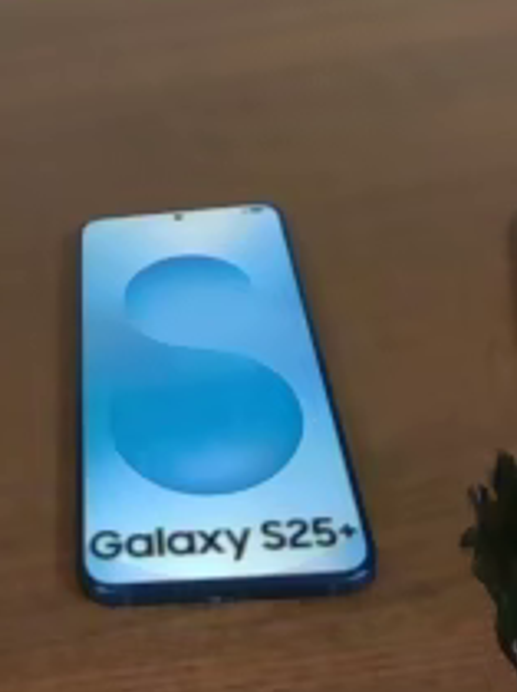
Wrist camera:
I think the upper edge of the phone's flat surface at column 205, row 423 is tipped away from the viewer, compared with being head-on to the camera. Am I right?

Yes.

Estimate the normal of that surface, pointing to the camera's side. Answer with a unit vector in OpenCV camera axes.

x=0.01, y=-0.74, z=-0.67

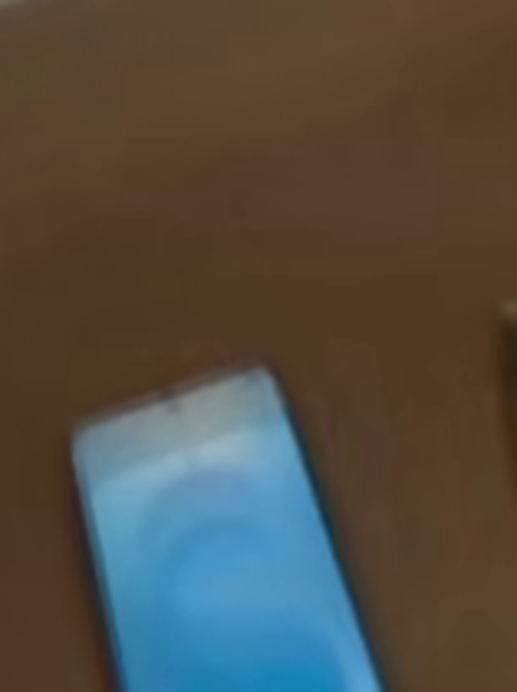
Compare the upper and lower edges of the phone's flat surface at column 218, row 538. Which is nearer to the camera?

Lower.

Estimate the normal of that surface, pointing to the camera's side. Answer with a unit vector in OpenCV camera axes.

x=-0.09, y=-0.43, z=-0.90

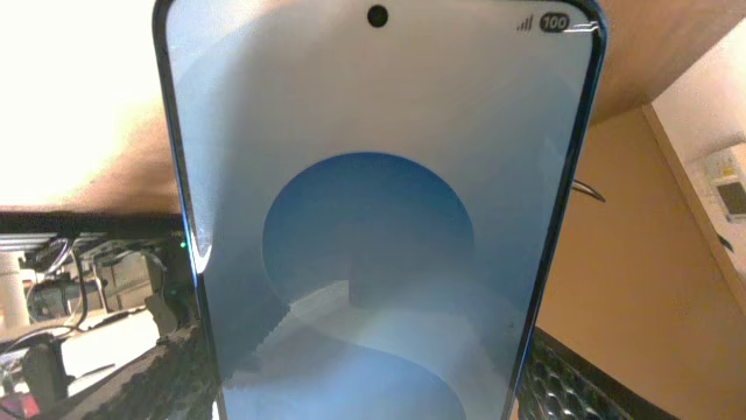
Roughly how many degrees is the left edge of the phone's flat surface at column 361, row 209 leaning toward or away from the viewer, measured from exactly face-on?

2° away.

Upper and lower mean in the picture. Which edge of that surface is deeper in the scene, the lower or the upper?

Lower.

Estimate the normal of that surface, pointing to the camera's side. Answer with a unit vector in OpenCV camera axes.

x=-0.01, y=0.34, z=-0.94

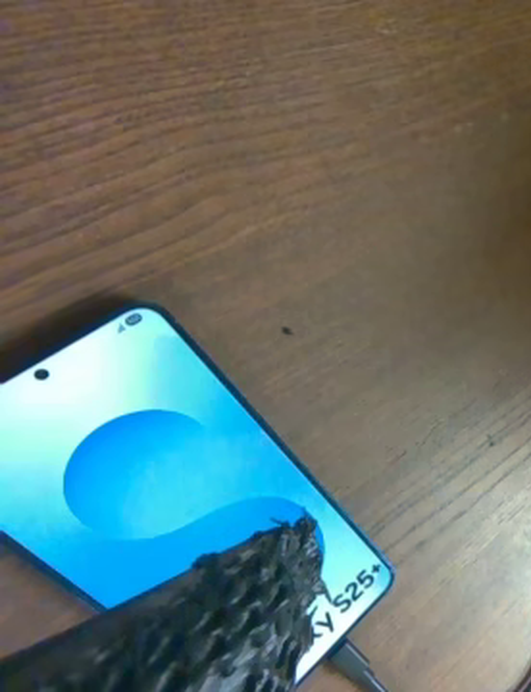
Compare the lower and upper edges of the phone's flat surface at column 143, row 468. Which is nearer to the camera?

Upper.

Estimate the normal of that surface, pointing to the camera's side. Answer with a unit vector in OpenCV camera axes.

x=0.29, y=0.10, z=-0.95

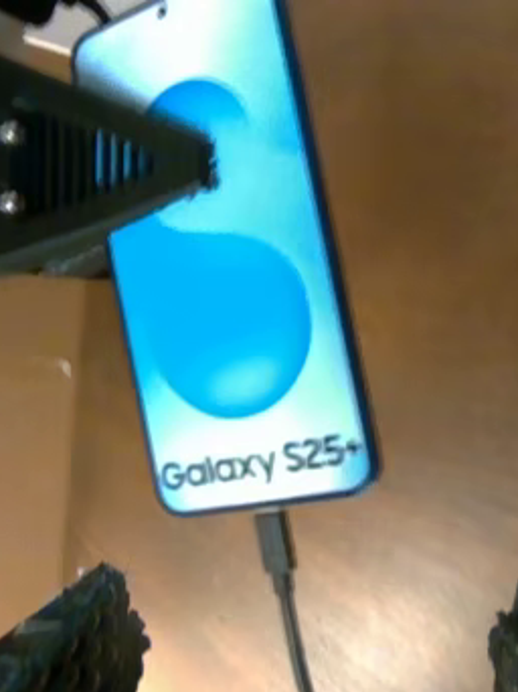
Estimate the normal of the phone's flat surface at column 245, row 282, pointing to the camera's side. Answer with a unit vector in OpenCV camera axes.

x=-0.47, y=0.03, z=-0.88

